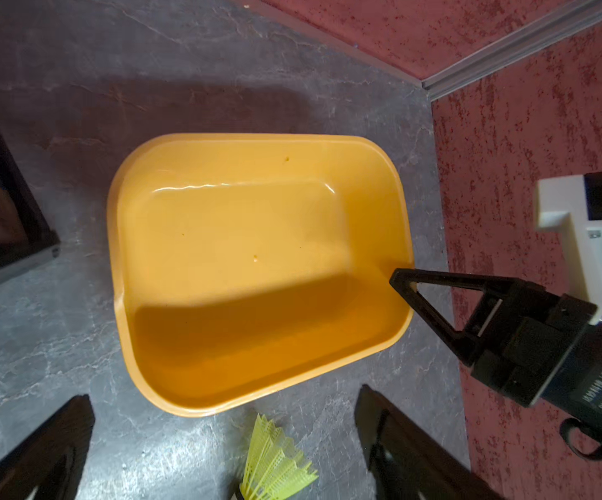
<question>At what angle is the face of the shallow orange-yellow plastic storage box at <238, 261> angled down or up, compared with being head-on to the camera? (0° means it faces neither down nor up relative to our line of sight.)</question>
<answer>0 deg</answer>
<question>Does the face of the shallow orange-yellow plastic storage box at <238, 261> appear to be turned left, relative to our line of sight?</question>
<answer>no</answer>
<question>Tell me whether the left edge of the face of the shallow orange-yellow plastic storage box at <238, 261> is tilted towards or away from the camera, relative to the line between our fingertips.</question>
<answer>towards</answer>
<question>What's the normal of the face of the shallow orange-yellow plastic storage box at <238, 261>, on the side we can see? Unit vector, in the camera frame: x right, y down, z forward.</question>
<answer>(0.64, -0.03, -0.77)</answer>
